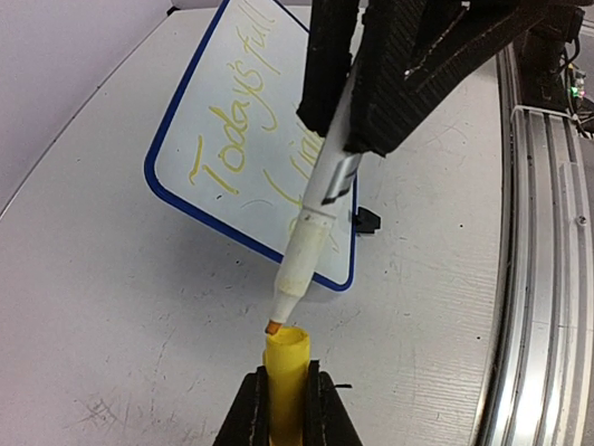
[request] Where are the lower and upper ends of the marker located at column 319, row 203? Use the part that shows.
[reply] column 275, row 336 and column 359, row 69
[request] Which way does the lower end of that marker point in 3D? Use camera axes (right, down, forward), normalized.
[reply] [-0.29, 0.94, 0.15]
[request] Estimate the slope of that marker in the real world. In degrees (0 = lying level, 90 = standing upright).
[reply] 35 degrees
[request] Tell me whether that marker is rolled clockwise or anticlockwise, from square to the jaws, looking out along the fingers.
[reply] clockwise
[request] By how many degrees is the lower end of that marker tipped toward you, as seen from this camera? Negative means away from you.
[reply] -6
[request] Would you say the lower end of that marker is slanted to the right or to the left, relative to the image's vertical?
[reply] left
